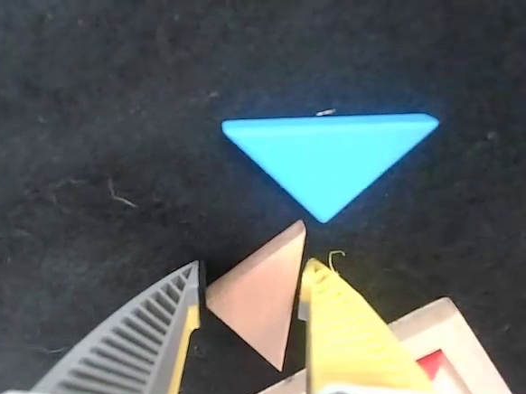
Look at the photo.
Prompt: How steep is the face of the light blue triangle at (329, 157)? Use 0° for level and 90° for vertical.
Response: 1 degree.

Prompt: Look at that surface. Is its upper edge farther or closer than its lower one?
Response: Closer.

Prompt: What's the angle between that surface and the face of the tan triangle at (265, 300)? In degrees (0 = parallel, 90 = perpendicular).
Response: 3 degrees.

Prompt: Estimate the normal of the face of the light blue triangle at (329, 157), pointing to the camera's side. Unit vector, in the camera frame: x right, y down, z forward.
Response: [0.06, 0.40, -0.91]

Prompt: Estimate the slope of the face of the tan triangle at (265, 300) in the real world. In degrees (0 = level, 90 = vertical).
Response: 3 degrees.

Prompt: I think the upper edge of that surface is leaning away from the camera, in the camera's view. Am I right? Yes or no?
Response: No.

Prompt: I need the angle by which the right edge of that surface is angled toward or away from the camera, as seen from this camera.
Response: 7 degrees away from the camera.

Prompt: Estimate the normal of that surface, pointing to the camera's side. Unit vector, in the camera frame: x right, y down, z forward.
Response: [0.10, 0.39, -0.91]

